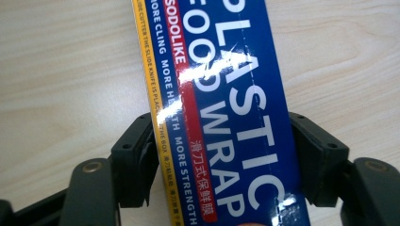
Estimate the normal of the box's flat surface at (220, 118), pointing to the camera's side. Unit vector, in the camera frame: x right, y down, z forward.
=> x=0.07, y=-0.06, z=-1.00
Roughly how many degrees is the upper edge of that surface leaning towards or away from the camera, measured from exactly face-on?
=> away by 2°
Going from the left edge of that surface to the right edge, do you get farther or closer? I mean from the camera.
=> farther
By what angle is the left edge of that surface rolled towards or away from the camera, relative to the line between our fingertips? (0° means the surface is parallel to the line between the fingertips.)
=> towards by 4°
